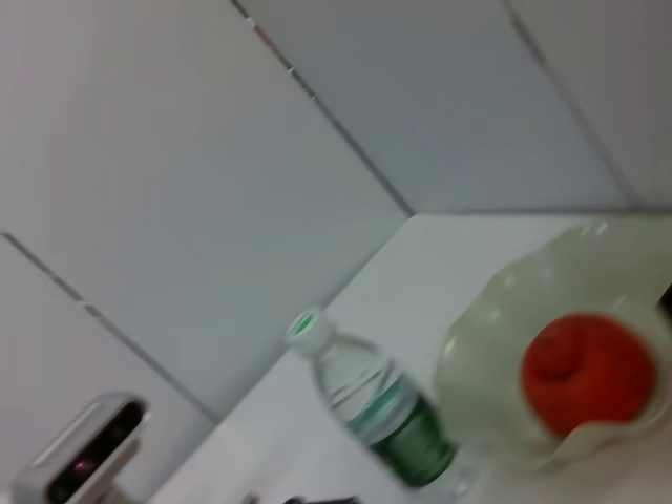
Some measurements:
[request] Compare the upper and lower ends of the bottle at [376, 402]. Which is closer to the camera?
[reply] Upper.
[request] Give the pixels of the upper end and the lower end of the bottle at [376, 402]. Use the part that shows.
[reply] [298, 317] and [461, 494]
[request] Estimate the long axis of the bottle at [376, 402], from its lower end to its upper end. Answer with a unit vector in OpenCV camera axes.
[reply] x=-0.66, y=-0.74, z=-0.15
